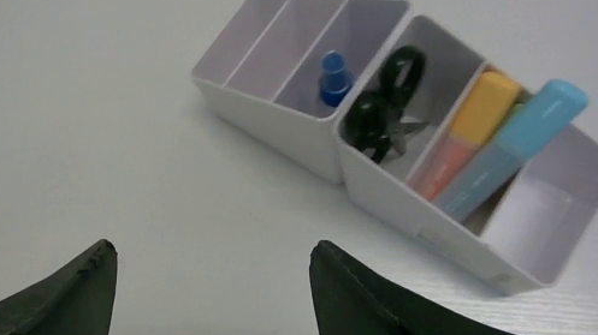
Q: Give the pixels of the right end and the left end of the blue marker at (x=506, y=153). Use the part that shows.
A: (x=576, y=86) and (x=444, y=212)
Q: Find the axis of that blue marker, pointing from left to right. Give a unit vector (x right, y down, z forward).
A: [0.46, -0.69, -0.55]
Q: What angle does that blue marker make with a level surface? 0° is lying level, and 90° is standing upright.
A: 44 deg
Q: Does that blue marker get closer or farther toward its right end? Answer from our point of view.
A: closer
